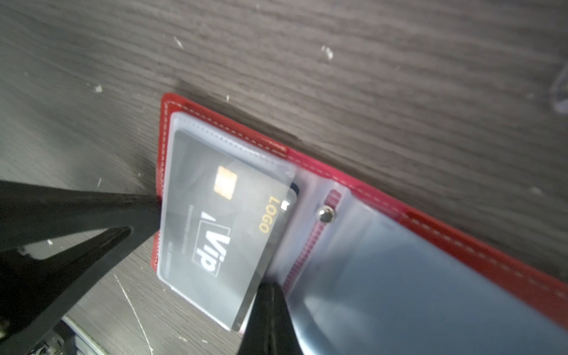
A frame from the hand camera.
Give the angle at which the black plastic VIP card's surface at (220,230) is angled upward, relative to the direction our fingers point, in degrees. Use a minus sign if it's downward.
10
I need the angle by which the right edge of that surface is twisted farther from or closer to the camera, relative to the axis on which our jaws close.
Closer by 21 deg
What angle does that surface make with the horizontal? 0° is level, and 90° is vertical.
2 deg
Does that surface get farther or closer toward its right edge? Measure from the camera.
Closer
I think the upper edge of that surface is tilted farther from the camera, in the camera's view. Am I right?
No
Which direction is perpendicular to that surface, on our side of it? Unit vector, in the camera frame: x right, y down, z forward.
x=-0.30, y=0.26, z=-0.92
